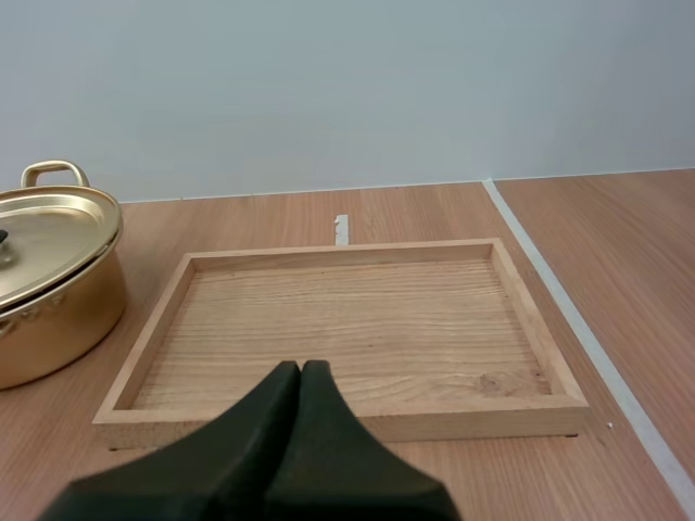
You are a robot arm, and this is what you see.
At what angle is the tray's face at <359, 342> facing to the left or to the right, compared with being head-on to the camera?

To the left by 3°.

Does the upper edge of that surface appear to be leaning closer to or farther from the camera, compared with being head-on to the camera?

Farther from the camera.

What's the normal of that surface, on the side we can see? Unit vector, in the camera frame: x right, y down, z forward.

(-0.06, -0.80, -0.59)

